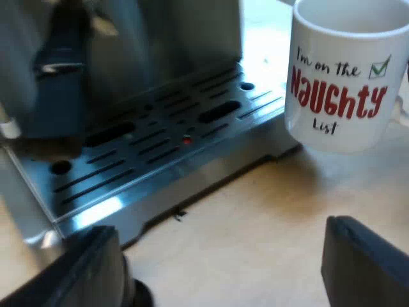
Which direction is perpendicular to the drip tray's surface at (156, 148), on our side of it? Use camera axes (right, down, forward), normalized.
[0.02, -0.74, -0.67]
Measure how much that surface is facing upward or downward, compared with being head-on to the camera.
Up by 49 deg
